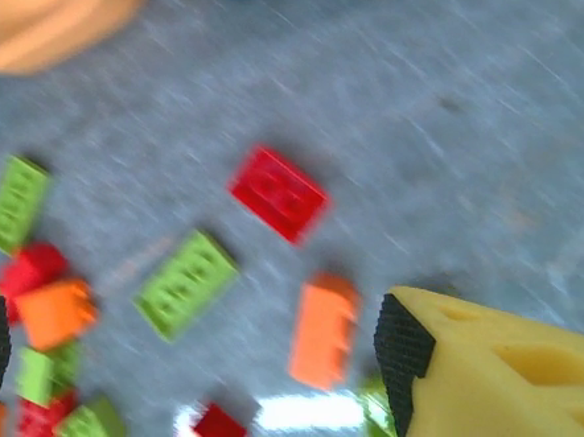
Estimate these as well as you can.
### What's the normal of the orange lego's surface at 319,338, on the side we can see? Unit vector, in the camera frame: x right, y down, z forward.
(-0.22, 0.13, -0.97)

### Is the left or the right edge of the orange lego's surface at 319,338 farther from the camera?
Left

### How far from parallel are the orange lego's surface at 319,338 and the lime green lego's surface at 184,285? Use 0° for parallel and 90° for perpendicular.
2°

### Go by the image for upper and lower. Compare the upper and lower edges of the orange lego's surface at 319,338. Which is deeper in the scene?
Lower

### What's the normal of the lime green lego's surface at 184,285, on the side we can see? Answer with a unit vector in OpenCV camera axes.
(-0.21, 0.16, -0.96)

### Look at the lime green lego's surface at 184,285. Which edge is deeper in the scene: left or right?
Left

